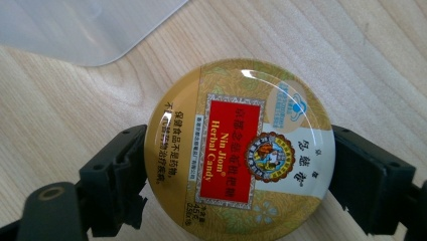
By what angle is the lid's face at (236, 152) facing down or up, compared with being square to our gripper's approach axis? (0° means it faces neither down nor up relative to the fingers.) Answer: Up by 16 deg.
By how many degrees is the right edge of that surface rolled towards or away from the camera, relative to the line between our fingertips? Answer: Towards by 4 deg.
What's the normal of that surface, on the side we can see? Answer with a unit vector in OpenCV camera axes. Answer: x=-0.07, y=0.04, z=-1.00
